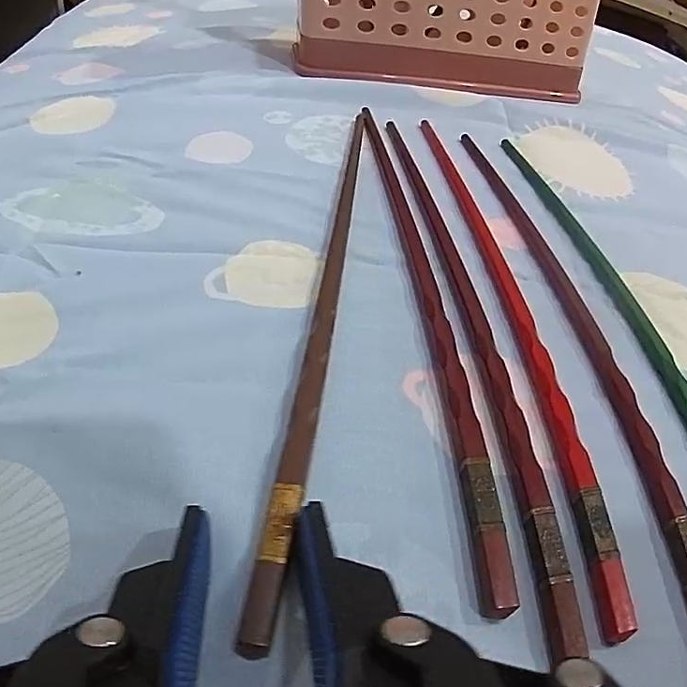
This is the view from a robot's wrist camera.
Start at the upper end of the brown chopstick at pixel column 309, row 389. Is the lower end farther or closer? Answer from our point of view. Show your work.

Ends: lower column 249, row 659; upper column 359, row 116
Axis, upper to lower (right, down, forward): x=-0.11, y=0.71, z=-0.69
Result: Closer

